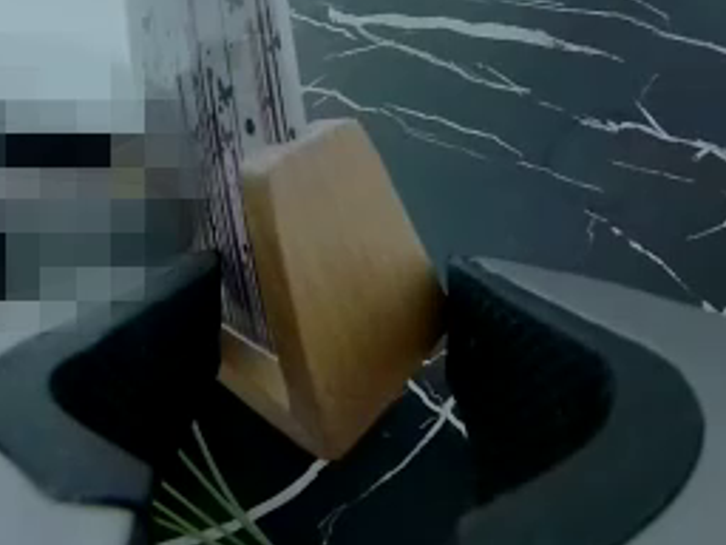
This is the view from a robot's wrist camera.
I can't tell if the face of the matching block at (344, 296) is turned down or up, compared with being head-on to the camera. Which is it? Down.
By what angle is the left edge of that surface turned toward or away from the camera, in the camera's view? 33 degrees toward the camera.
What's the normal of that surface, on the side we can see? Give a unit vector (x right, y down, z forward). (0.56, 0.25, -0.79)
